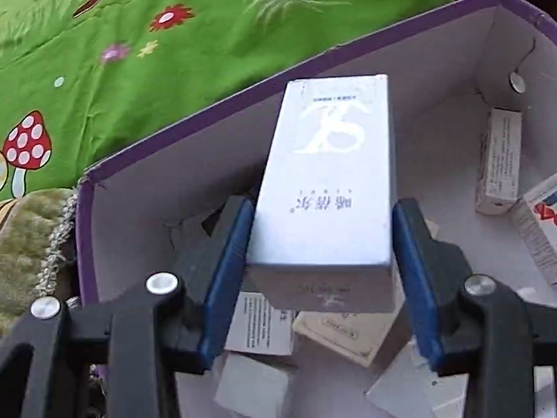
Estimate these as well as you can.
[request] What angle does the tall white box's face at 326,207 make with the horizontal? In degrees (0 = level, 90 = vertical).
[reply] 17°
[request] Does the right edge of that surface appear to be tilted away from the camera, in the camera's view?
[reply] No
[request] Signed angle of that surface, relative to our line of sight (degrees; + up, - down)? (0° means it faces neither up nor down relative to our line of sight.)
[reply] 35
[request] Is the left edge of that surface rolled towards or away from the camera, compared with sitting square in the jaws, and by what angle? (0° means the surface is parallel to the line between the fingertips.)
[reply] Away from the camera by 9°
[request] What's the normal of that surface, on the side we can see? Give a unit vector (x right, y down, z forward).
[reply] x=-0.22, y=-0.57, z=-0.79
